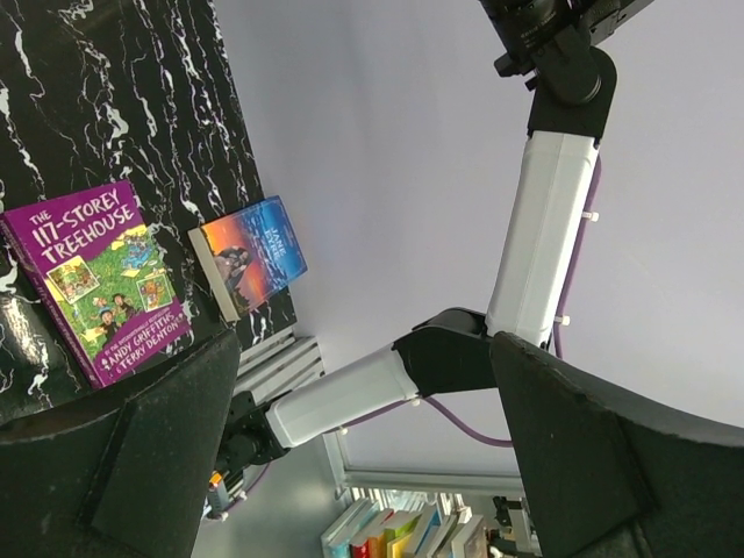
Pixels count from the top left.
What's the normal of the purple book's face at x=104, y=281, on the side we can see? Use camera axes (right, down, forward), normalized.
x=0.87, y=-0.11, z=-0.48

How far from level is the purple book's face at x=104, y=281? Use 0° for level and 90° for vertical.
4°

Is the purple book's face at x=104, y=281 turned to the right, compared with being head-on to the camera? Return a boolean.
true

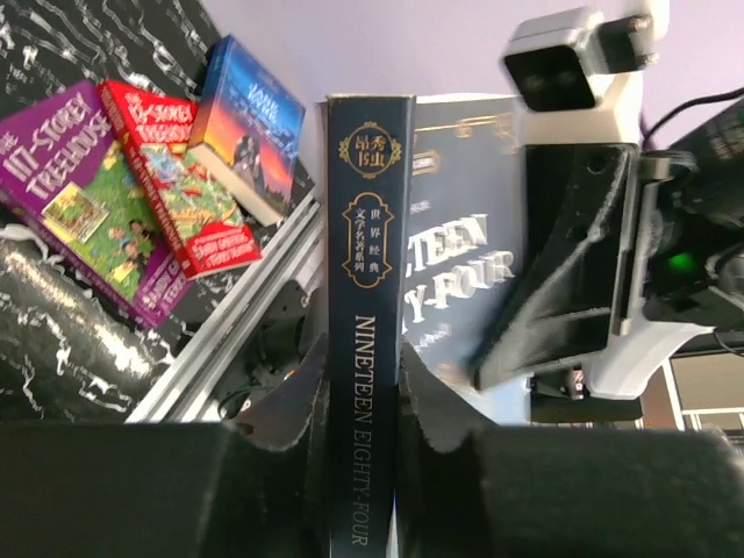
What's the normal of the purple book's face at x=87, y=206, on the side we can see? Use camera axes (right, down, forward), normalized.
x=0.83, y=-0.22, z=-0.52

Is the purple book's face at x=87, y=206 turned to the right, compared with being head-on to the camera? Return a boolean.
true

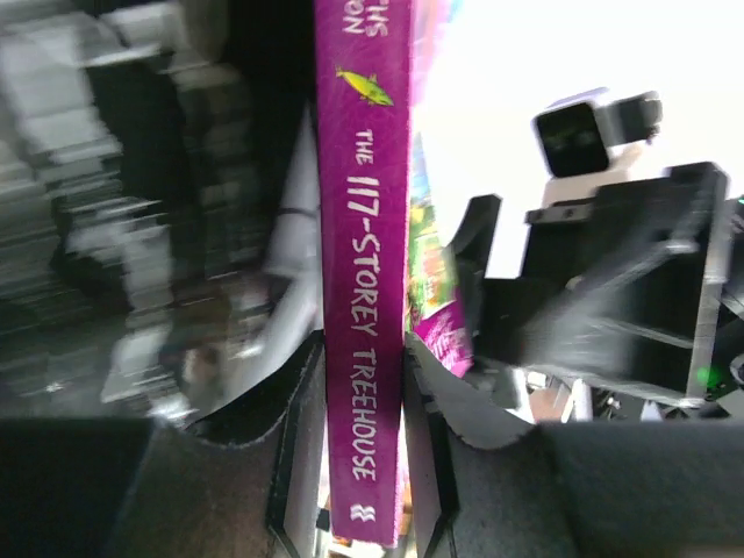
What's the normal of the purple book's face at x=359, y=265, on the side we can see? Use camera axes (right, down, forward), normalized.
x=-0.07, y=0.33, z=-0.94

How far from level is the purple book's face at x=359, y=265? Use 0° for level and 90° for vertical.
81°

